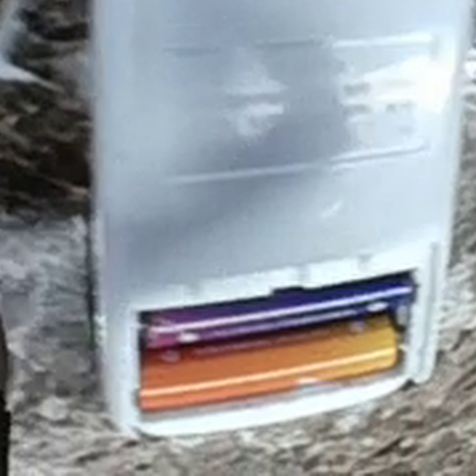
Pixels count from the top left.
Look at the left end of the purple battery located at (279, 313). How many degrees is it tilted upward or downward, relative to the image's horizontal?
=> 9° down
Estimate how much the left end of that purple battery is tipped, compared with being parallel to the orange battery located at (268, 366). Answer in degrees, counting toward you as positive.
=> -2
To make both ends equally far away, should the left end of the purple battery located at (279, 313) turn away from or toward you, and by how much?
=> Turn it 19° away from me
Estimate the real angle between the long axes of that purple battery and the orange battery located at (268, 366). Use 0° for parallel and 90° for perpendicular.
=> 2°
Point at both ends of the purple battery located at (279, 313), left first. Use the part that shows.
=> (143, 331) and (414, 288)
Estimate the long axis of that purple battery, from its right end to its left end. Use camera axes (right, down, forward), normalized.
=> x=-0.95, y=0.12, z=-0.29
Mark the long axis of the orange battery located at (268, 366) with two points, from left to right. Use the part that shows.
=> (136, 386) and (399, 340)
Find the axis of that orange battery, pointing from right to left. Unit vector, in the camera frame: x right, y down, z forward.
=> x=-0.94, y=0.12, z=-0.32
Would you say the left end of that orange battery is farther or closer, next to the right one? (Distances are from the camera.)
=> Closer
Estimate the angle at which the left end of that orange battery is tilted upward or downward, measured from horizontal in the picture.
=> 10° down
